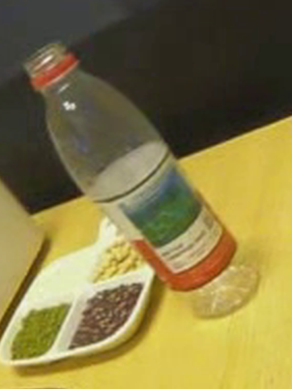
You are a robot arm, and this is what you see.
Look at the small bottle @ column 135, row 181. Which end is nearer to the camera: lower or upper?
upper
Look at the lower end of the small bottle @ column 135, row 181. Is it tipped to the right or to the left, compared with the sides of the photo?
right
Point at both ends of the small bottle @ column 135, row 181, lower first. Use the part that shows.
column 242, row 305 and column 39, row 50
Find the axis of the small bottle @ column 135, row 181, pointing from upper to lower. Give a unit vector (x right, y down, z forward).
(0.57, 0.78, 0.24)
